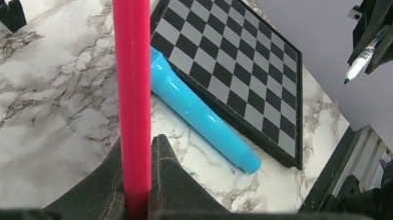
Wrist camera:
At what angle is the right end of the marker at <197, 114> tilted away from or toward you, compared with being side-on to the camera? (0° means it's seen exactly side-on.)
19 degrees away.
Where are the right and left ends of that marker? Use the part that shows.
<256, 172> and <141, 58>
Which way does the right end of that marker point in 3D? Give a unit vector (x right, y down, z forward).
[0.67, 0.67, 0.30]
